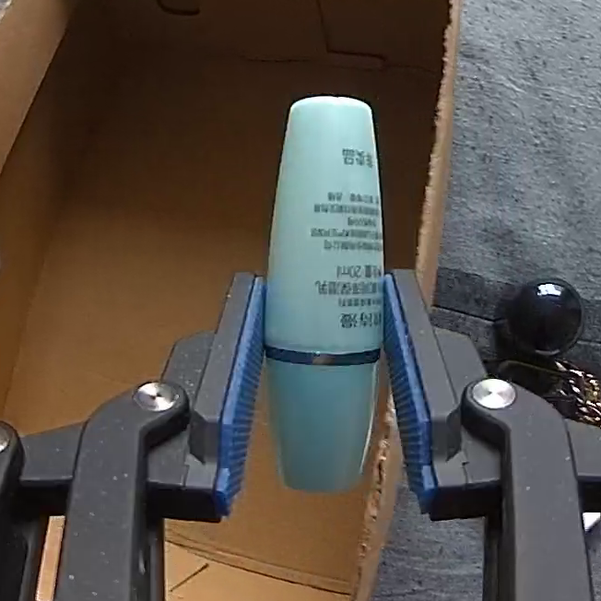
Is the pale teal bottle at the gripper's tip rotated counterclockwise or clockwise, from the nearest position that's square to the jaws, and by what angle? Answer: clockwise by 2 degrees
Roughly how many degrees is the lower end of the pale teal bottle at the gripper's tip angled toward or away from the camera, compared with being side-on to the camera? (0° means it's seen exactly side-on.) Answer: away by 4 degrees
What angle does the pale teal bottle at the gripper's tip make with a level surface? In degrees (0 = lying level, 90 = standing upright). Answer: 13 degrees
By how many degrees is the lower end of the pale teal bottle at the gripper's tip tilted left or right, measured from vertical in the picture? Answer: left by 2 degrees
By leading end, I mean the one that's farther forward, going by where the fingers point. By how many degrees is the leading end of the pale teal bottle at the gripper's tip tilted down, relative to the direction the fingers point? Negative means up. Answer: -63
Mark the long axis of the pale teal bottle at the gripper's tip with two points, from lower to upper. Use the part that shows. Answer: (317, 493) and (331, 95)
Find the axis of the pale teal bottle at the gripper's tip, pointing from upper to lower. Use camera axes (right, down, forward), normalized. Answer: x=-0.04, y=1.00, z=0.07
